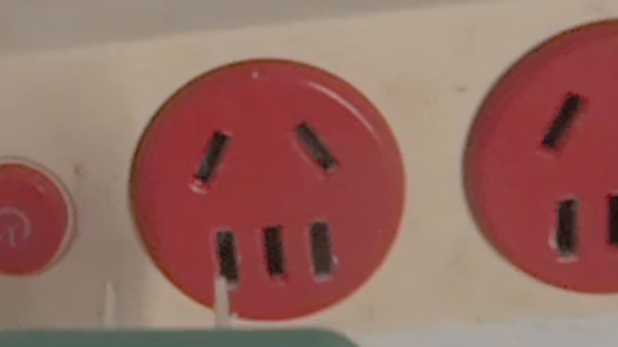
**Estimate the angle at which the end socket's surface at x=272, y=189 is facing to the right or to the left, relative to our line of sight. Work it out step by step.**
Normal (right, down, forward): (0.13, 0.47, -0.87)
Result: to the right by 6°

